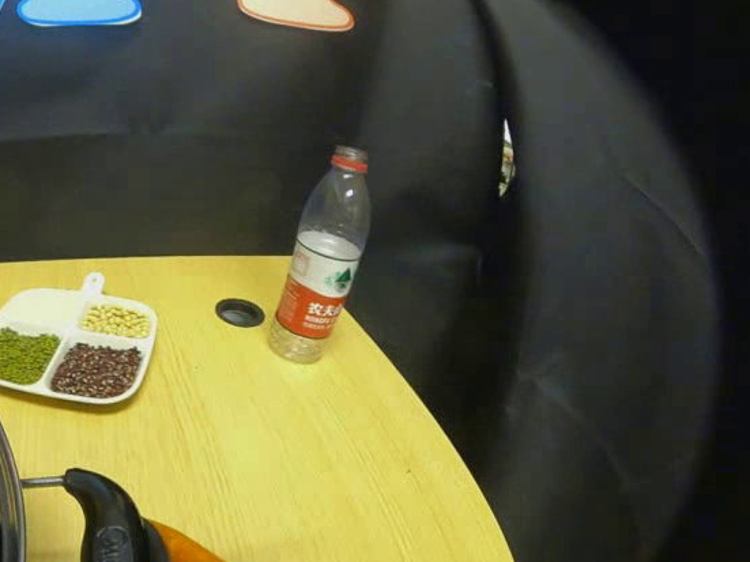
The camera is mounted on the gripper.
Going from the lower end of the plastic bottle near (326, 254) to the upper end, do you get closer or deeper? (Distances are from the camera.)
Closer.
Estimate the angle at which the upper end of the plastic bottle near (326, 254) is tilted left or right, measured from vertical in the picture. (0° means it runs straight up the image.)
Right by 15°.
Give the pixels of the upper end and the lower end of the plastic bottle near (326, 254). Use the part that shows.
(349, 146) and (291, 360)
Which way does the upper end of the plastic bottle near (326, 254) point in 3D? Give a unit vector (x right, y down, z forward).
(0.32, -0.93, -0.18)
